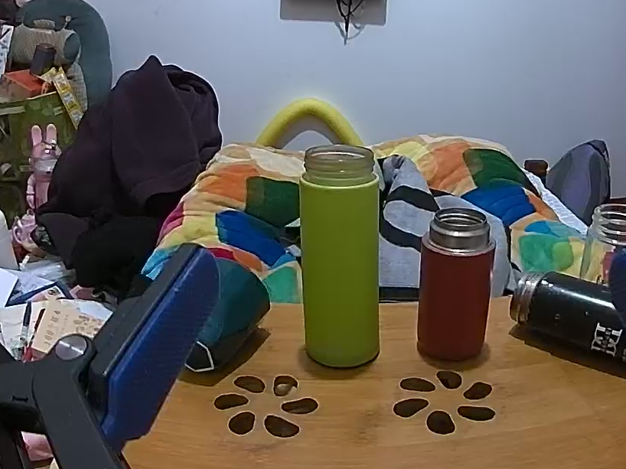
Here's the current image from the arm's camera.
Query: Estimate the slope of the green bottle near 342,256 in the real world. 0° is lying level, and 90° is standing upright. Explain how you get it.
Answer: Ends: upper 341,145; lower 345,367
Axis, lower to upper (right, down, forward): x=-0.02, y=-0.93, z=-0.36
Up: x=-0.02, y=-0.92, z=-0.39
Result: 88 degrees
